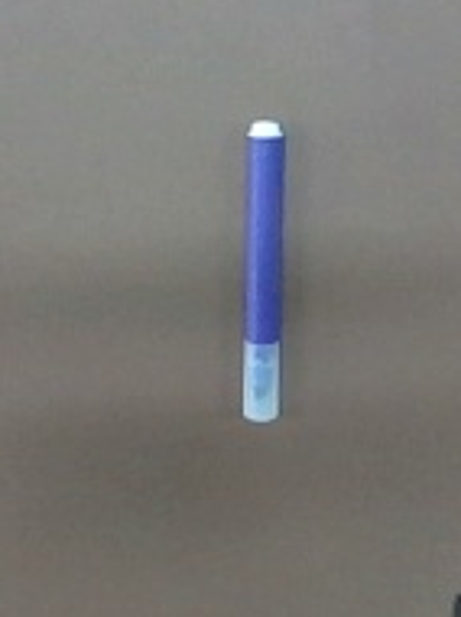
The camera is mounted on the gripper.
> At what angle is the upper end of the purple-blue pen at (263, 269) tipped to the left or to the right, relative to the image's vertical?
1° right
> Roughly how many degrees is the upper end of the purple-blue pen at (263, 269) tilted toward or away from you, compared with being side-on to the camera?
14° toward
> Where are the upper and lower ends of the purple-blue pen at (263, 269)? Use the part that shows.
(267, 121) and (259, 420)
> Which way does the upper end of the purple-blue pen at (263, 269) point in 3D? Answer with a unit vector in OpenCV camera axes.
[0.02, -0.96, -0.27]
